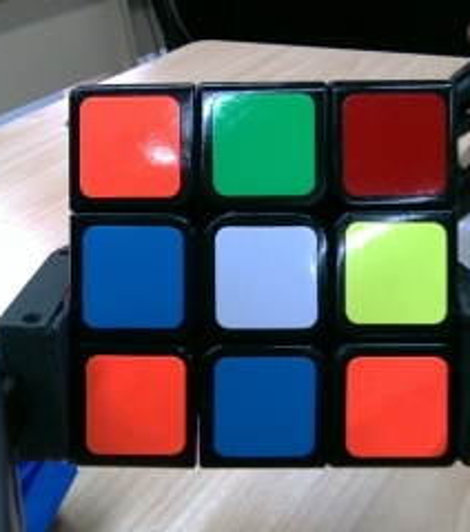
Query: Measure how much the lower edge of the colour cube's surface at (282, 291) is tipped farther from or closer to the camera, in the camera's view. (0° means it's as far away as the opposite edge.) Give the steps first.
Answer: Normal (right, down, forward): [0.03, 0.02, -1.00]
Result: 4 degrees farther from the camera
